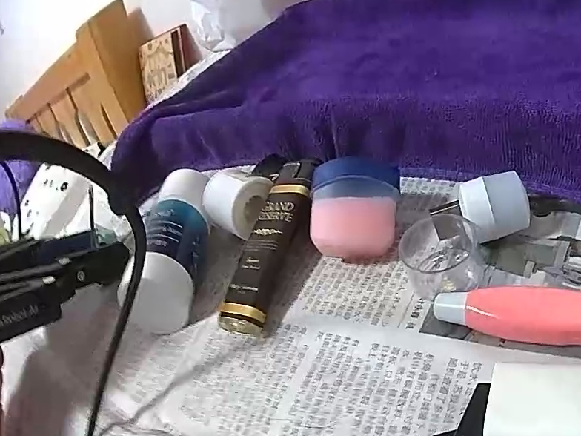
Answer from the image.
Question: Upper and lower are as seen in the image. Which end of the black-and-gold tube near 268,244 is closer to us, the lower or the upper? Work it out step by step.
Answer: Ends: lower 235,333; upper 310,159
Axis, upper to lower (right, down, forward): x=-0.39, y=0.81, z=-0.44
Result: Lower.

